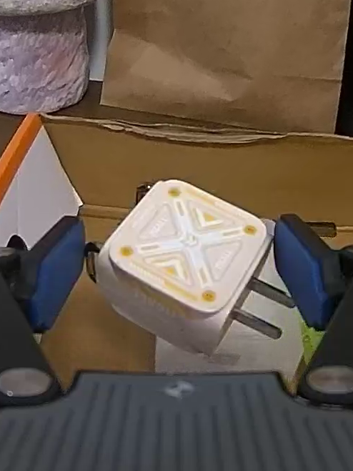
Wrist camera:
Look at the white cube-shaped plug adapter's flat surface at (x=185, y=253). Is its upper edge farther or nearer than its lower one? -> Farther
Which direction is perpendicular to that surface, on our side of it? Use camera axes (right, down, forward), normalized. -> (0.07, -0.66, -0.75)
